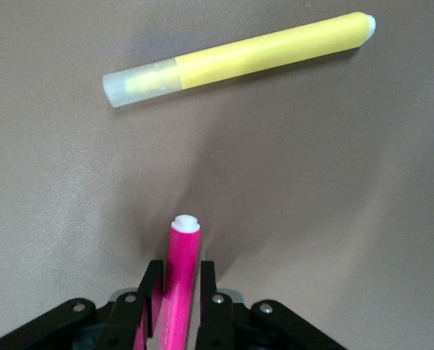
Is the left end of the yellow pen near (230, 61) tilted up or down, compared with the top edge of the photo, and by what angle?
Down by 13 degrees.
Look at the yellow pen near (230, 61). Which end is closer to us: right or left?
The left end.
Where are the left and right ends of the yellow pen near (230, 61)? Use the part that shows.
(105, 91) and (375, 27)
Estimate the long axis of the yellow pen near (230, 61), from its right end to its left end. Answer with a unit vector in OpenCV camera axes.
x=-0.97, y=0.24, z=-0.08
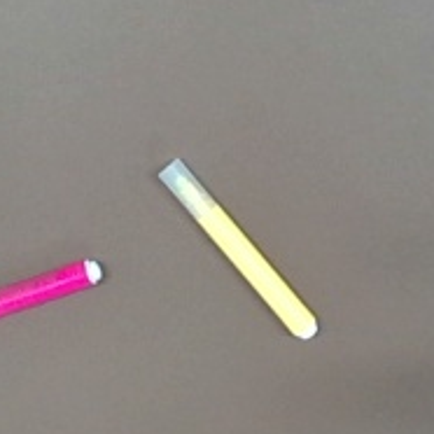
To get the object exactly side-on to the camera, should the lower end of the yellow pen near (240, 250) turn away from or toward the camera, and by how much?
Turn it toward the camera by 12 degrees.
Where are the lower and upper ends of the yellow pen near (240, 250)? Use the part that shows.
(314, 335) and (166, 166)
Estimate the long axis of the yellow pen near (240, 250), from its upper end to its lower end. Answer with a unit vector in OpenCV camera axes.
x=0.65, y=0.74, z=0.15
